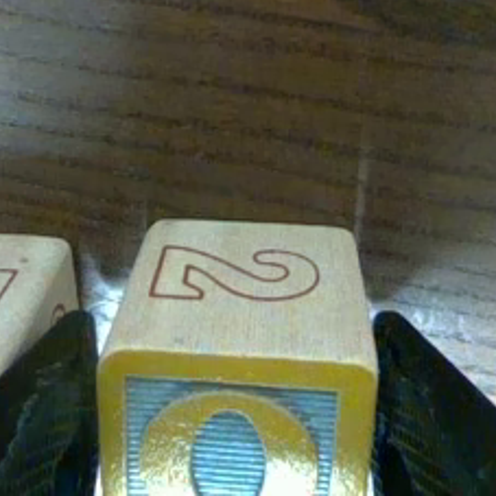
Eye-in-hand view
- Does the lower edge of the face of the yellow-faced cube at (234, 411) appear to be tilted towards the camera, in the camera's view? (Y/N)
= N
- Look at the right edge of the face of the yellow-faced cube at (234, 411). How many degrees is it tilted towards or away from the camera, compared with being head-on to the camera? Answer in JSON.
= {"direction": "towards", "degrees": 4}
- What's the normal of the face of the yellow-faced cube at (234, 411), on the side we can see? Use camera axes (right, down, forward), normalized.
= x=-0.04, y=0.38, z=-0.92
